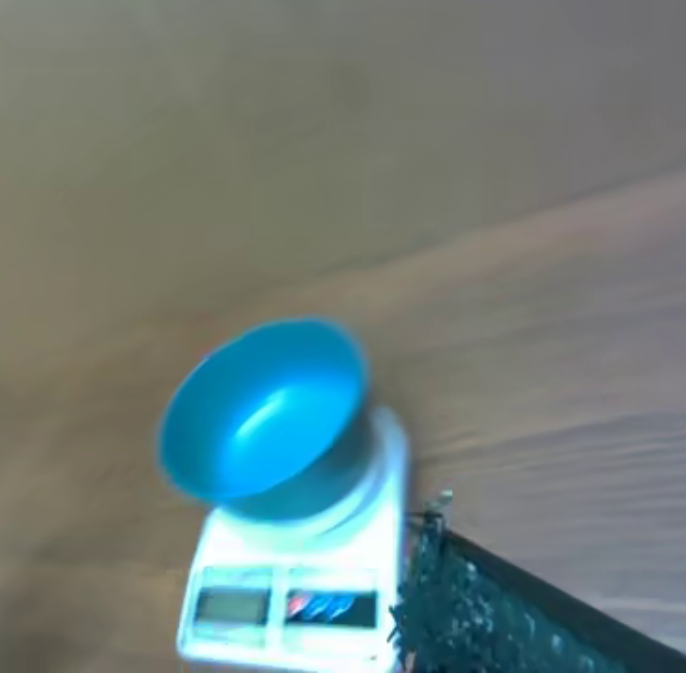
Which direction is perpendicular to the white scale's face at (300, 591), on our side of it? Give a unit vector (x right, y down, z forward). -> x=-0.41, y=-0.62, z=-0.67
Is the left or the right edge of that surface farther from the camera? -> The left edge.
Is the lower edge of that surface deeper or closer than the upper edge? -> Closer.
